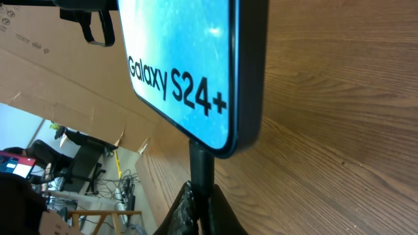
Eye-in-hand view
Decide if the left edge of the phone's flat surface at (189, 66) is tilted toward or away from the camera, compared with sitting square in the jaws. away
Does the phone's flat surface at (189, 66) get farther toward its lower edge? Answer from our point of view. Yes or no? yes
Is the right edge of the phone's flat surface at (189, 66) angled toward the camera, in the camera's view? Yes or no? yes
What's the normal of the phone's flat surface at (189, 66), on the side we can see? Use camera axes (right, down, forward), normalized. x=-0.82, y=0.22, z=-0.53
